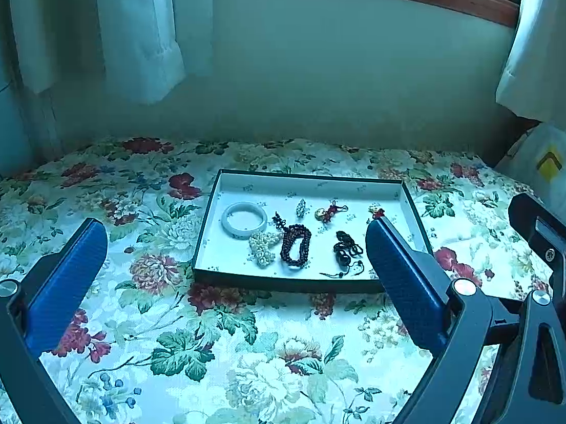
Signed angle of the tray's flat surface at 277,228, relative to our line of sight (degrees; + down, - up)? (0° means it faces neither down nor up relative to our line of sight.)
-42
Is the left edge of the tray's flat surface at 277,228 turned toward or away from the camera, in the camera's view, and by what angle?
7 deg toward the camera
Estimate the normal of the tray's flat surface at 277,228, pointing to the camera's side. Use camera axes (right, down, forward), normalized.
(0.10, -0.71, -0.70)
